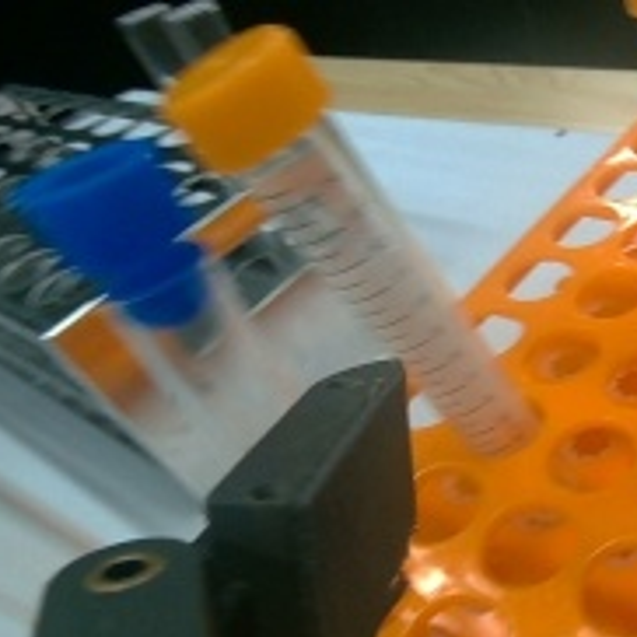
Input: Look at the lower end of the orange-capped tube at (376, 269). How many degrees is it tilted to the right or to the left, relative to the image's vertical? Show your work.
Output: Ends: lower (515, 449); upper (210, 54)
Result: Right by 38°
